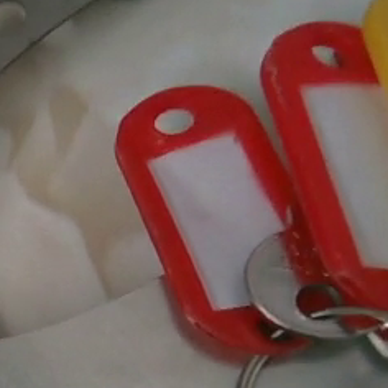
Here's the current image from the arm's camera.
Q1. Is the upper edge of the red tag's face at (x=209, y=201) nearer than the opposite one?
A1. no

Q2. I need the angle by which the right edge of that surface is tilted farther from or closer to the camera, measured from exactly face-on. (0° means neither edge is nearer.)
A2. 6 degrees farther

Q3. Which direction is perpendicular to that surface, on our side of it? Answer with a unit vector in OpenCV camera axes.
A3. (0.07, -0.46, -0.88)

